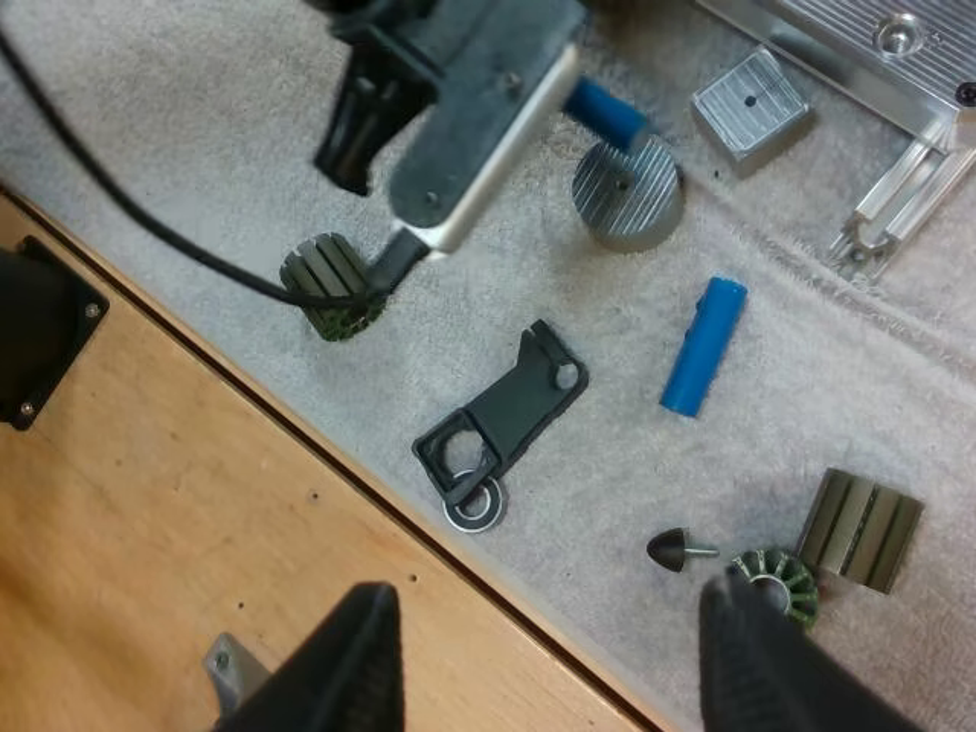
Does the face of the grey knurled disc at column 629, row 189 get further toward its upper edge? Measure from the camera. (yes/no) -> yes
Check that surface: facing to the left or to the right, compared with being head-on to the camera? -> left
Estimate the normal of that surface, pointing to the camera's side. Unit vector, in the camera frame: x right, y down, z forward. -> [-0.34, -0.16, -0.93]
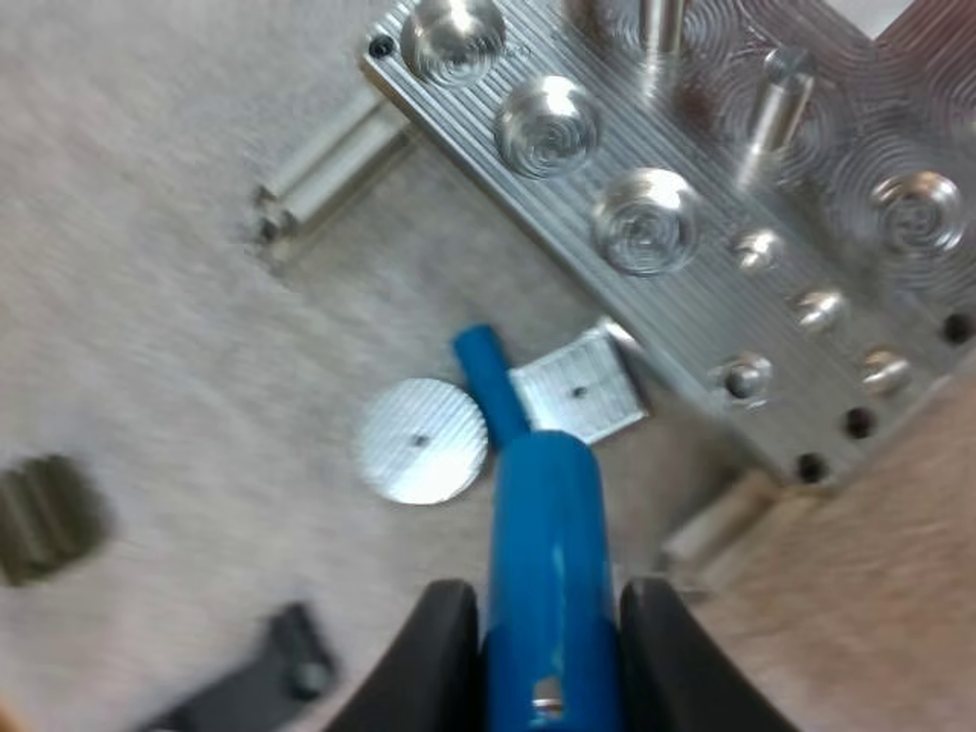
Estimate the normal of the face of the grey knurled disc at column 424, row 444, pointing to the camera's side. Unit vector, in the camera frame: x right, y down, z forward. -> [-0.14, -0.19, -0.97]
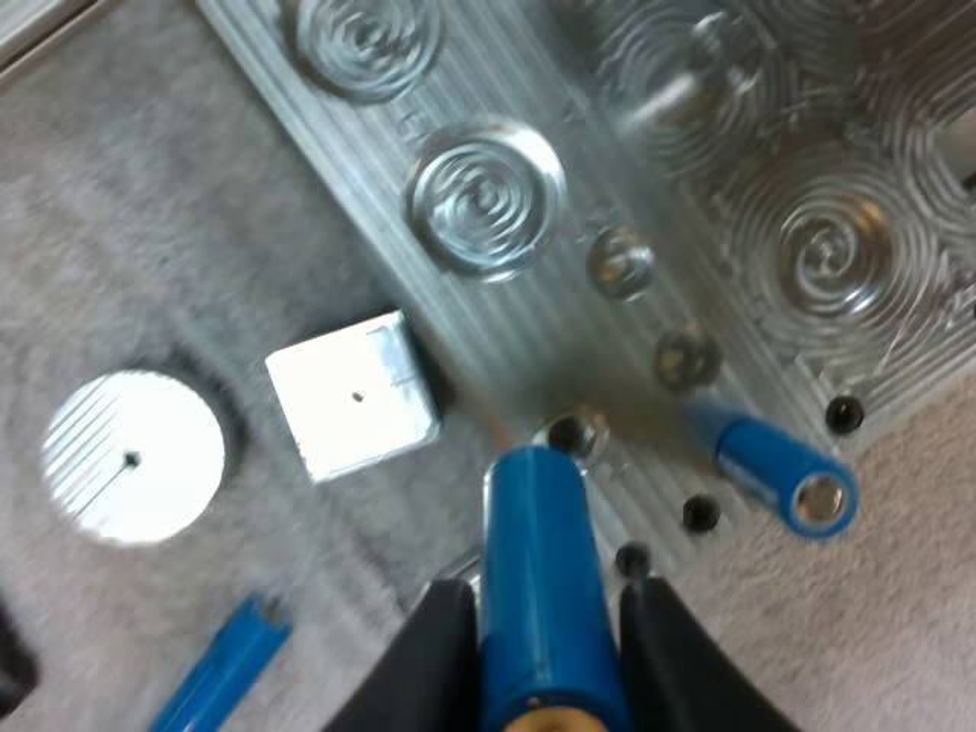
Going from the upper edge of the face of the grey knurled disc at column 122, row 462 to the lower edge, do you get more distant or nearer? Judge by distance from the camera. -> more distant
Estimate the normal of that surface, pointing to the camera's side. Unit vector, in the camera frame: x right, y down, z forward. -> [0.07, 0.09, -0.99]
